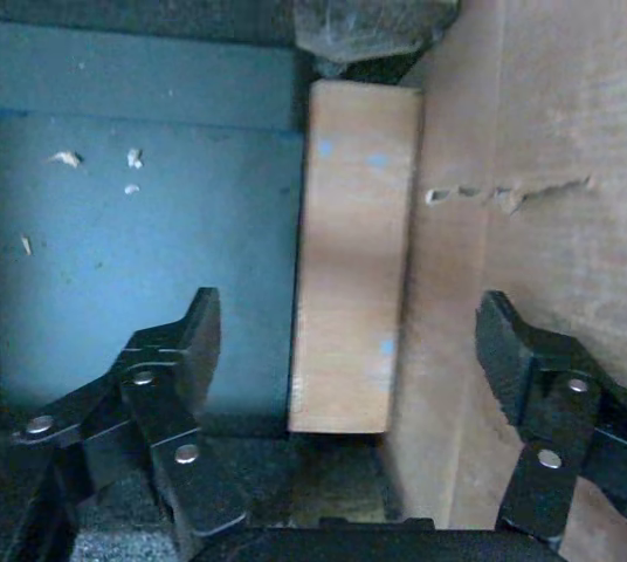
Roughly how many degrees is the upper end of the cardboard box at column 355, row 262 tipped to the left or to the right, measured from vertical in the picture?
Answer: Right by 4 degrees
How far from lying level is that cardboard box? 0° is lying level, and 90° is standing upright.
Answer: 1 degree
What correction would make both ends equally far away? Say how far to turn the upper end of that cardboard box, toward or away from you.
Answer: Turn it away from me by 9 degrees
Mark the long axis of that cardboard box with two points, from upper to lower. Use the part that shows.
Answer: column 368, row 82 and column 342, row 436
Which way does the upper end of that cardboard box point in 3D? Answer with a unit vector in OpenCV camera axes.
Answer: [0.06, -0.98, -0.19]
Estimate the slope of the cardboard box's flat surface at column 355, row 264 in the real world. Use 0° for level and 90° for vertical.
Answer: 2 degrees
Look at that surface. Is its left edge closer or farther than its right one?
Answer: Closer
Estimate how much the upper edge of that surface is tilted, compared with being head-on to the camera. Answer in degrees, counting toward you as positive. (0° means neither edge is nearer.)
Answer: 9
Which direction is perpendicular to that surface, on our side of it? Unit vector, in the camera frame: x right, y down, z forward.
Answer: [0.08, 0.19, -0.98]
